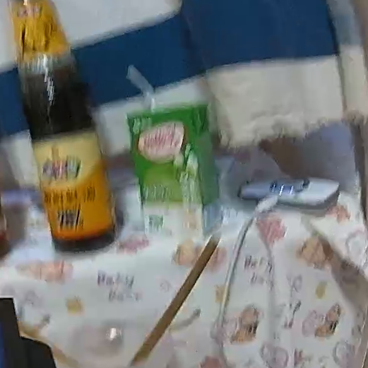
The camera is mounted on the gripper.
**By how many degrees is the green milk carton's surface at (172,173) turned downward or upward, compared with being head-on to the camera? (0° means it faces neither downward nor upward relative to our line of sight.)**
down by 13°

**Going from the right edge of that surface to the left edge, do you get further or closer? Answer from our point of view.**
further

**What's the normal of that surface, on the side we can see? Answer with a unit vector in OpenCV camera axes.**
x=-0.44, y=0.22, z=-0.87

